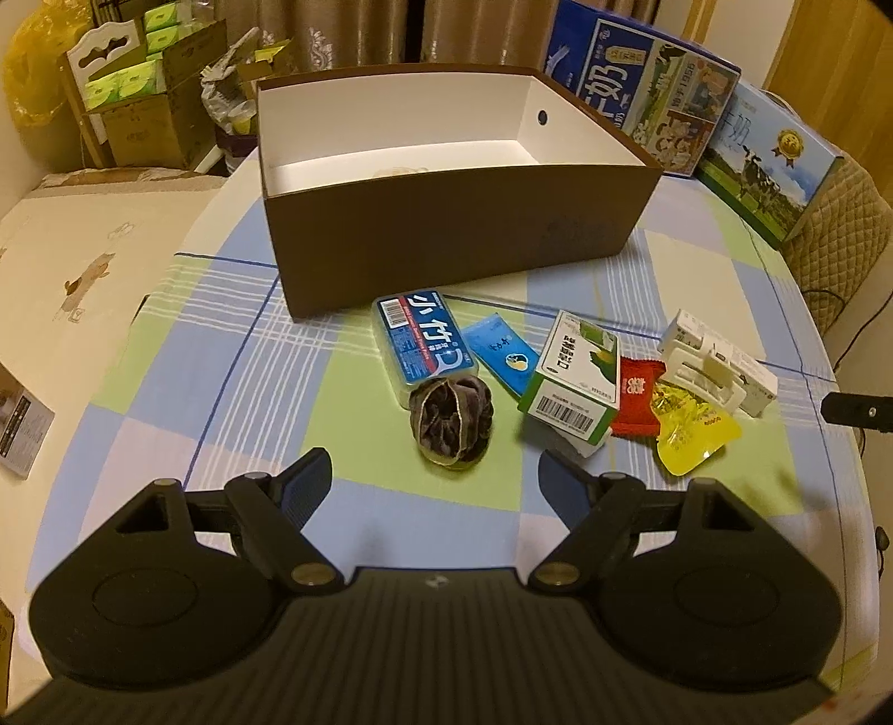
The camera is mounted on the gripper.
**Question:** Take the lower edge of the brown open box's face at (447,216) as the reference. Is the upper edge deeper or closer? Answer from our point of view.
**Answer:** closer

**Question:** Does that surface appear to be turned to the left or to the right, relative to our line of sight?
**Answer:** right

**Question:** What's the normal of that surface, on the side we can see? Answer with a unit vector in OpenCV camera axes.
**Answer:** x=0.36, y=0.82, z=-0.44

